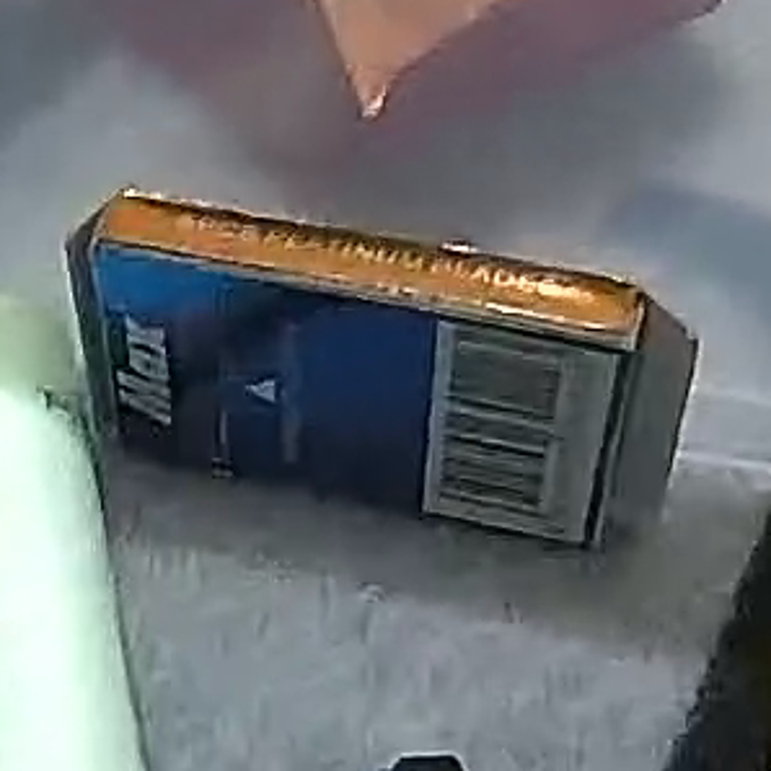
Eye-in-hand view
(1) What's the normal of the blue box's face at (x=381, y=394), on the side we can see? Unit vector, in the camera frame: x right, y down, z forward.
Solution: [-0.22, 0.68, -0.70]
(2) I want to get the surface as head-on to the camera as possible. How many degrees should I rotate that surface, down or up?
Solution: turn it up by 44 deg
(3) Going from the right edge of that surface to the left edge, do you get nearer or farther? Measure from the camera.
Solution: farther
